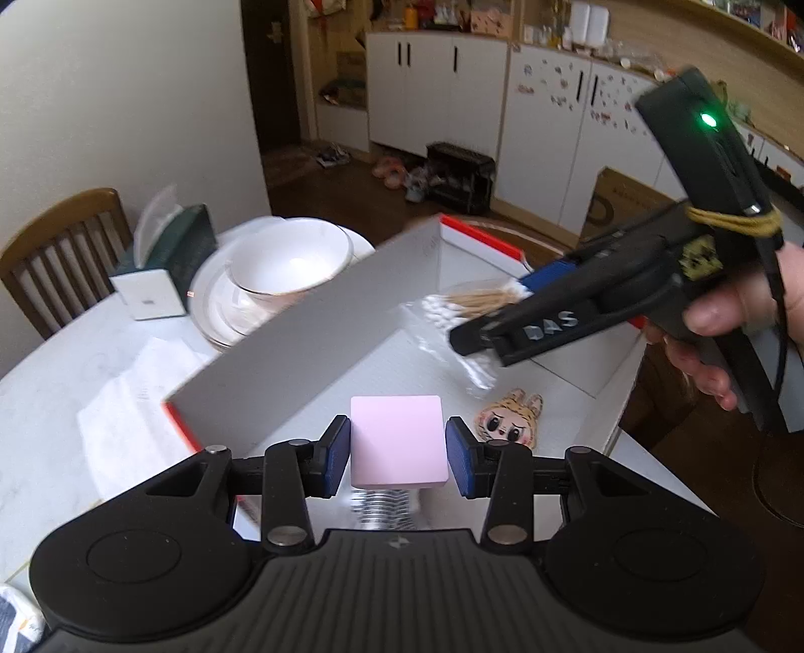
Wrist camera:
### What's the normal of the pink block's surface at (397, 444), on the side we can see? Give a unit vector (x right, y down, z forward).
(-0.01, -0.58, -0.82)

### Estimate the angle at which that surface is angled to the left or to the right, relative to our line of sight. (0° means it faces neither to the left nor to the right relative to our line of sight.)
1° to the left

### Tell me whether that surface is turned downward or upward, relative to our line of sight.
upward

